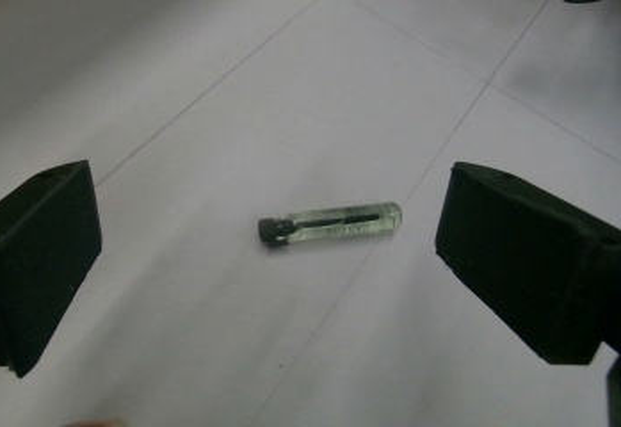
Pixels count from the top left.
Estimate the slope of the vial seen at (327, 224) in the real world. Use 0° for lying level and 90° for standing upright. 1°
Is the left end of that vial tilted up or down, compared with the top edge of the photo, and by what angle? down by 7°
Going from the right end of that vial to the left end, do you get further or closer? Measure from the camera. closer
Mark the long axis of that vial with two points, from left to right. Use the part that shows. (259, 233) and (401, 214)
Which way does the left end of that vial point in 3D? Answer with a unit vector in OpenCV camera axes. [-0.94, 0.12, -0.32]
